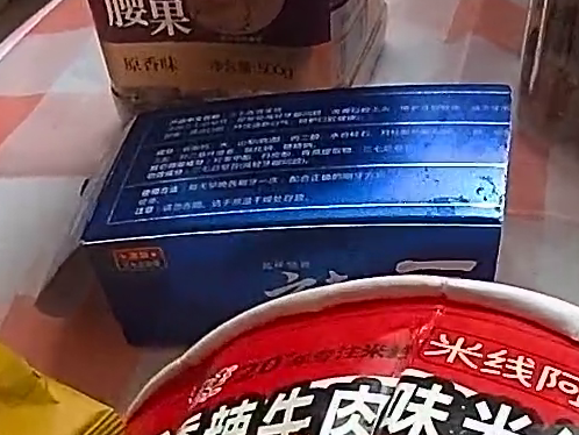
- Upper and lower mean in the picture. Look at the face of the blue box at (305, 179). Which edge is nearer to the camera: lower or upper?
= Lower.
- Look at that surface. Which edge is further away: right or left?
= Left.
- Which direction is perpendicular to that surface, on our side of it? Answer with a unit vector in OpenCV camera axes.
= x=-0.19, y=-0.68, z=-0.71
